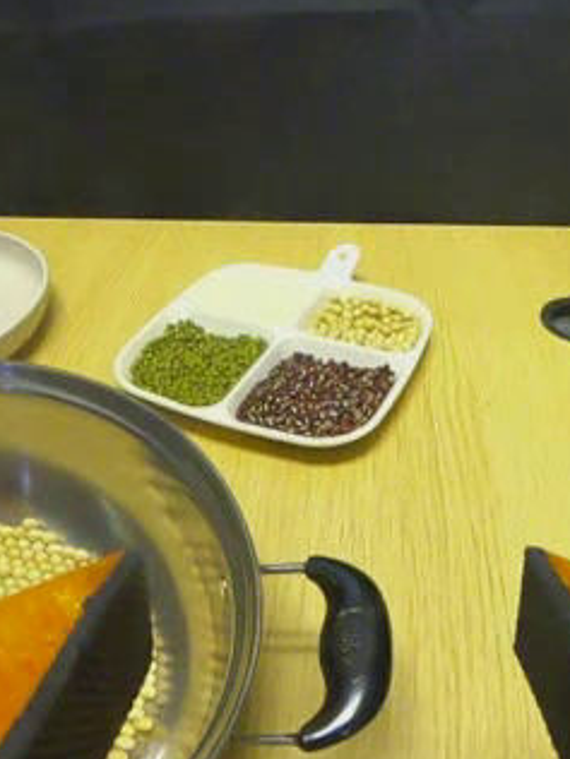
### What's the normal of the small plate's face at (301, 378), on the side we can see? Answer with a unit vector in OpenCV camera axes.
(-0.06, -0.75, -0.66)

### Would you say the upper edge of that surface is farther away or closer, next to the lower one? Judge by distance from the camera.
Farther away.

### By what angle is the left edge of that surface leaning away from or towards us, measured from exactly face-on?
4° away.

